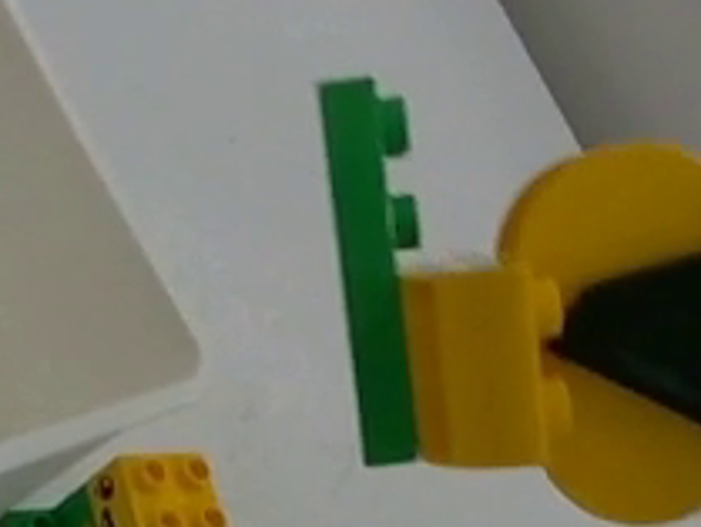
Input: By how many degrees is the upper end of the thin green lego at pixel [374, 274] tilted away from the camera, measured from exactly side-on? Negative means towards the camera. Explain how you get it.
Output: Ends: upper [357, 78]; lower [389, 463]
Axis, lower to upper (right, down, forward): [-0.09, -0.99, 0.12]
Result: 7
